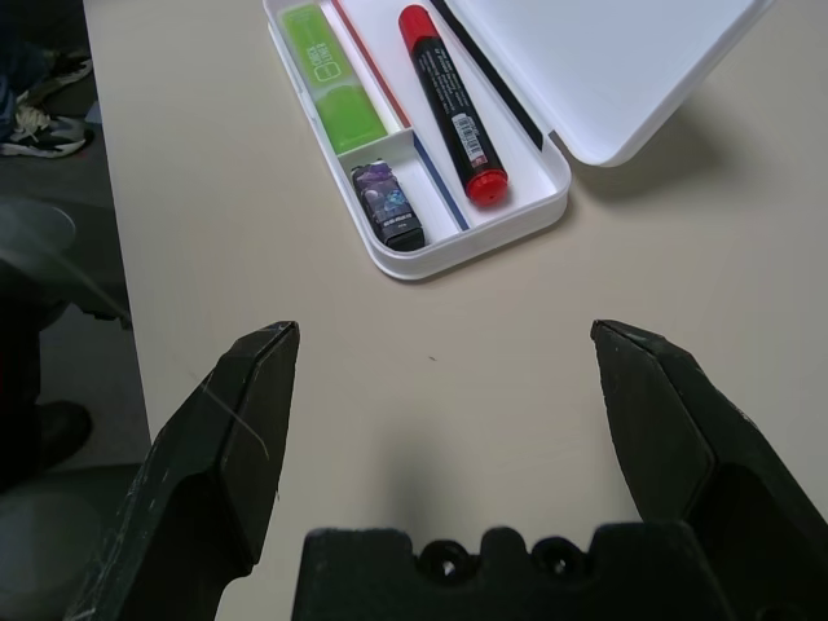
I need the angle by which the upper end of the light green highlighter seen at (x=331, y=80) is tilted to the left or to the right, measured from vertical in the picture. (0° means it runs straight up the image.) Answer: 28° left
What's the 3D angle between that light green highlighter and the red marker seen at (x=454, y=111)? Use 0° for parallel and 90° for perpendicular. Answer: 8°
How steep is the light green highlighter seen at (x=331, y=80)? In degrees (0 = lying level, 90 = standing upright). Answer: 0°
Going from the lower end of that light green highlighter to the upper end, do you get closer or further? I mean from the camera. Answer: Further
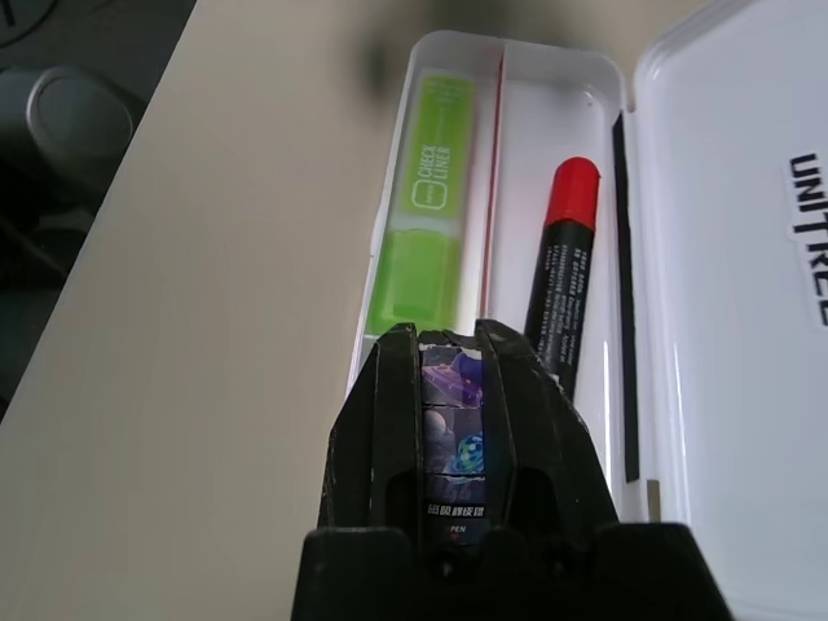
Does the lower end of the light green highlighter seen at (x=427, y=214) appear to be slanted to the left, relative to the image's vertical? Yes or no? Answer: Yes
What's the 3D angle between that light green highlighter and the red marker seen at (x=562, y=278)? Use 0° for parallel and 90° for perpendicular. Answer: 4°
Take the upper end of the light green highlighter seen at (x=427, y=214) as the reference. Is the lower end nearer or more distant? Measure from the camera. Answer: Nearer
